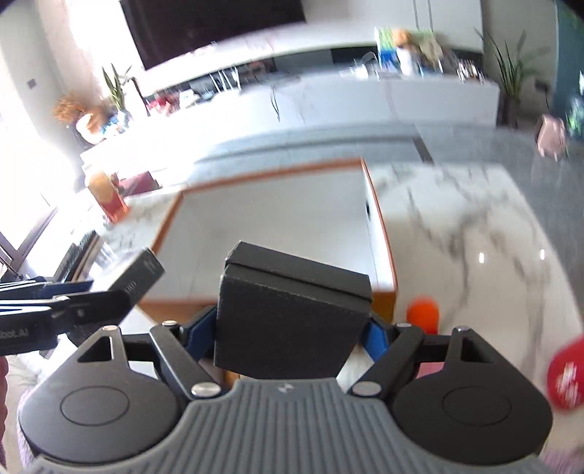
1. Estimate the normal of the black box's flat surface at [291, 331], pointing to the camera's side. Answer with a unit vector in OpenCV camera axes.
(-0.10, 0.33, -0.94)
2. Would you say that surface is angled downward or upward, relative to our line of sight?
down
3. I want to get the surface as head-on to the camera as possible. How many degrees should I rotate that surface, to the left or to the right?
turn it right by 8 deg
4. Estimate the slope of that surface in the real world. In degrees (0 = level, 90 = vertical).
63 deg
